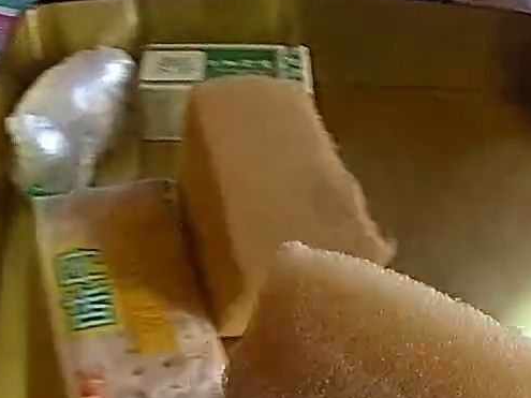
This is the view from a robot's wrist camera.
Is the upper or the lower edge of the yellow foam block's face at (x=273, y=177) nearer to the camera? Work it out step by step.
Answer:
Normal (right, down, forward): [0.15, -0.53, -0.84]
Result: Lower.
